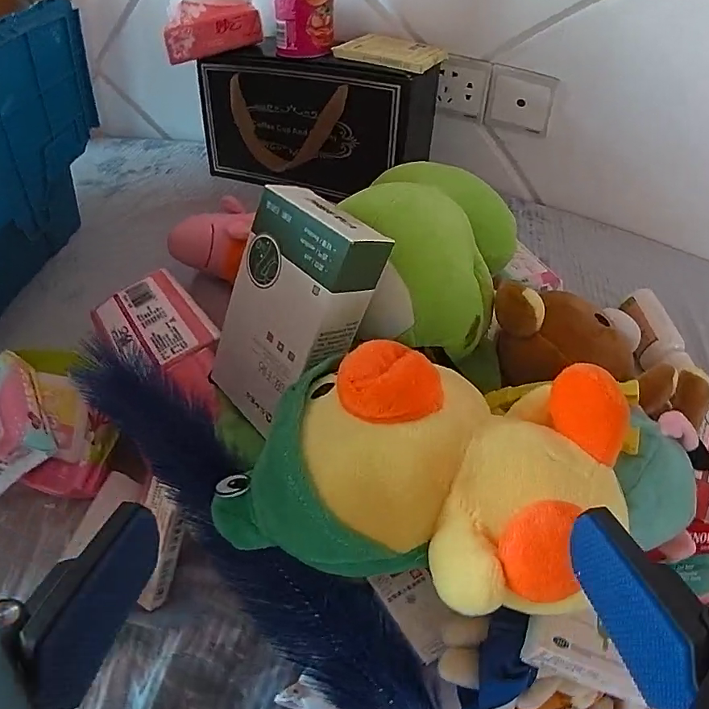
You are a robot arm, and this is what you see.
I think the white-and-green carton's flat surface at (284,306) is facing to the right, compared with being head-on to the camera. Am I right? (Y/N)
N
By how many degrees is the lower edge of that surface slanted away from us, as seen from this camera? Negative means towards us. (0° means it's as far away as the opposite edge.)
7
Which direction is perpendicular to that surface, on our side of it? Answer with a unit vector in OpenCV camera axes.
x=-0.64, y=0.14, z=-0.75
